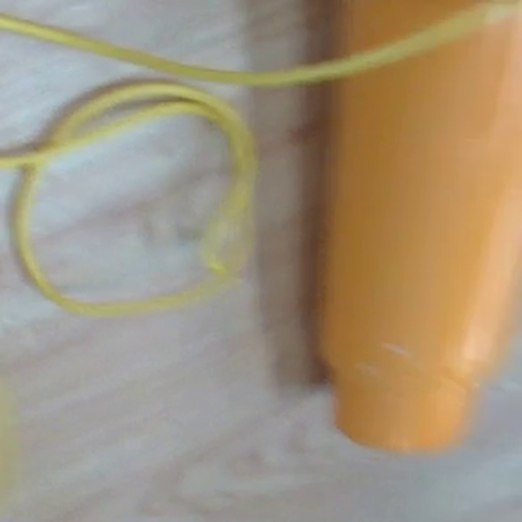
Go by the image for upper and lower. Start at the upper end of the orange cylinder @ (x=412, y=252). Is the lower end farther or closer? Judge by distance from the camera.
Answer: Farther
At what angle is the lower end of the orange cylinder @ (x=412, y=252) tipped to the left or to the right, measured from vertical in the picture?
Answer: 3° to the left
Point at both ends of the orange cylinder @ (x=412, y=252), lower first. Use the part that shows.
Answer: (x=403, y=450) and (x=422, y=36)
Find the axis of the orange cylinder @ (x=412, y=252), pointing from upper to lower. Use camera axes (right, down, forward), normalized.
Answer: [0.11, 0.83, 0.55]
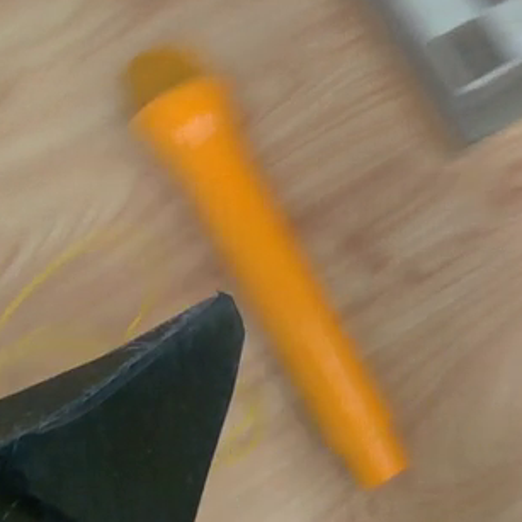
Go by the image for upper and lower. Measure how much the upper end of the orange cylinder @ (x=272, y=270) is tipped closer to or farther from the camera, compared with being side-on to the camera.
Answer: 7° farther from the camera
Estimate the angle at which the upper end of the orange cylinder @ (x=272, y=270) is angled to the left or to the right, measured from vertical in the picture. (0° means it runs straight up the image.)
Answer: 29° to the left
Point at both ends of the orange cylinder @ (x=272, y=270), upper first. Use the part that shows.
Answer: (x=152, y=52) and (x=388, y=480)
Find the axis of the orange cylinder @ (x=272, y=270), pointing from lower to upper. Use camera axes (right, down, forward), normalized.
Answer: [-0.47, -0.87, 0.13]
